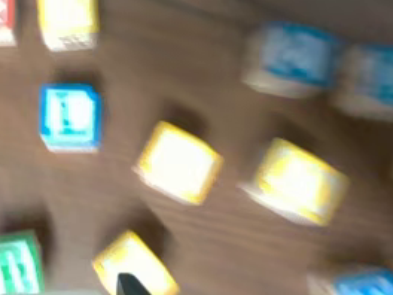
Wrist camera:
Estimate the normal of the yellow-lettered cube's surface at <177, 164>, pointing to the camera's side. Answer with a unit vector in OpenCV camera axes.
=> [0.24, -0.10, -0.97]
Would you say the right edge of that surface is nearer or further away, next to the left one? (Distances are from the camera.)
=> Further away
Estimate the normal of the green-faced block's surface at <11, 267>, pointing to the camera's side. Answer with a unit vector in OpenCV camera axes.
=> [0.23, -0.10, -0.97]
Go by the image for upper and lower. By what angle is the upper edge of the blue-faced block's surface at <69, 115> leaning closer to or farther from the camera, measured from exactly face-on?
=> Farther by 9°
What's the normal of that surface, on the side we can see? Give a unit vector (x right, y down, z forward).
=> [0.22, -0.09, -0.97]
